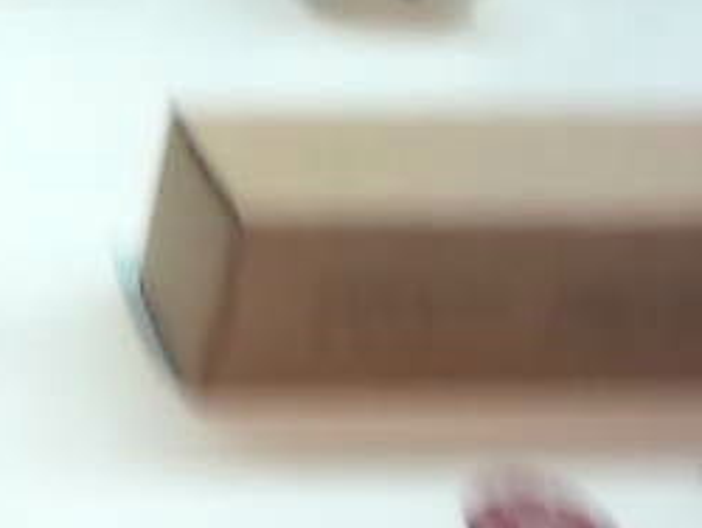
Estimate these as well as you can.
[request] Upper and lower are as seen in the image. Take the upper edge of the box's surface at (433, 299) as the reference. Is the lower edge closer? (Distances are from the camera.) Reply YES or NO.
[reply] NO
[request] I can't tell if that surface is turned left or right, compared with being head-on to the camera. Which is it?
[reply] Right.
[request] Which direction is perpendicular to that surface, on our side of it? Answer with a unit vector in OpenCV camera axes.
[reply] x=0.37, y=0.56, z=-0.74
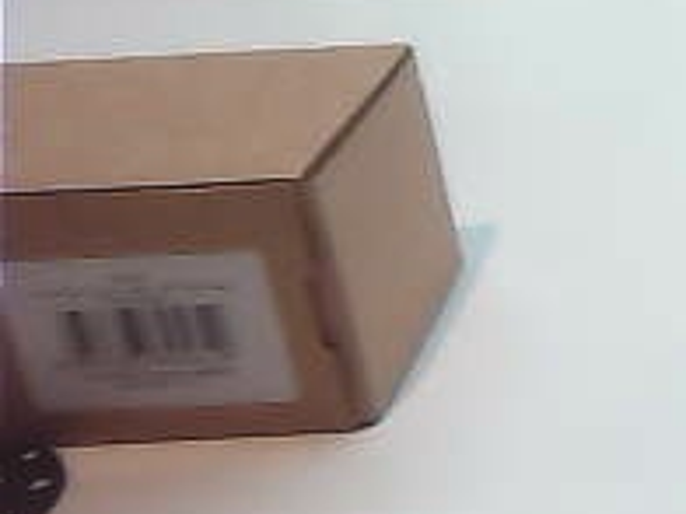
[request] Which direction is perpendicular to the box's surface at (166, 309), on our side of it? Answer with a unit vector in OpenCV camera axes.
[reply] x=-0.36, y=0.53, z=-0.77
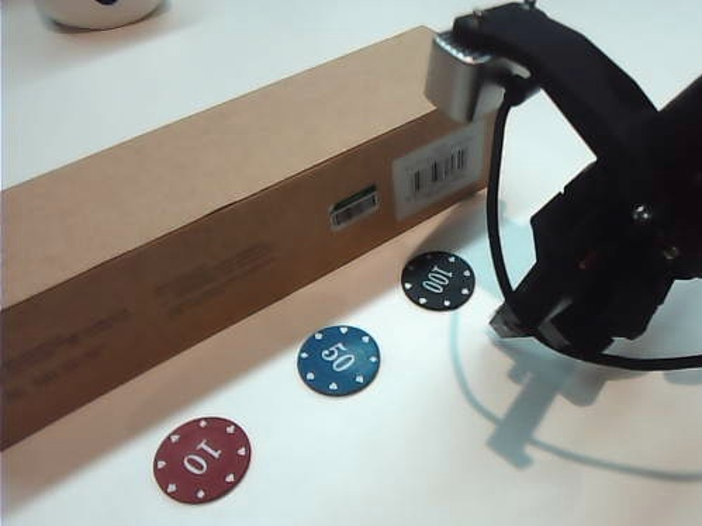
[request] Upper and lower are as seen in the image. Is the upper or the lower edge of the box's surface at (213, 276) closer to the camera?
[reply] Upper.
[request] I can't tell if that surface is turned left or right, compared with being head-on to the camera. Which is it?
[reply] Right.
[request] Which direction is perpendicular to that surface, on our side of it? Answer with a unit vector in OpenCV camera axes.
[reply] x=0.56, y=0.56, z=-0.61
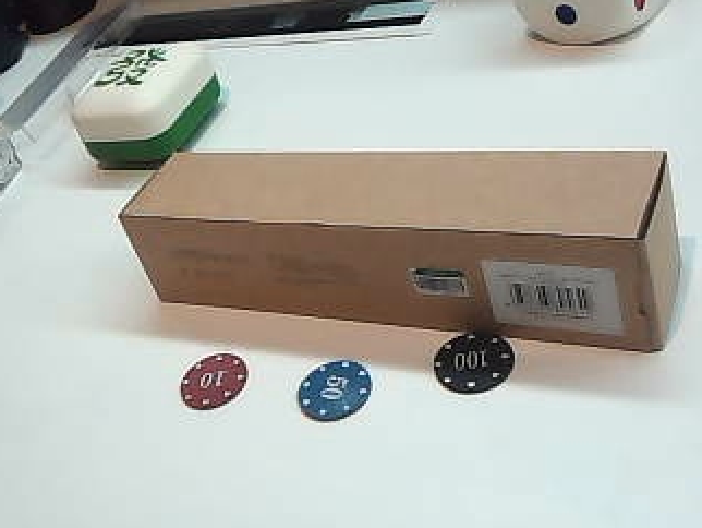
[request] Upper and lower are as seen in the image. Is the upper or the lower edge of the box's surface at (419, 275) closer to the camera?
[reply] Upper.
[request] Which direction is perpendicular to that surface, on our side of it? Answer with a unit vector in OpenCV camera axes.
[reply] x=-0.40, y=0.63, z=-0.66
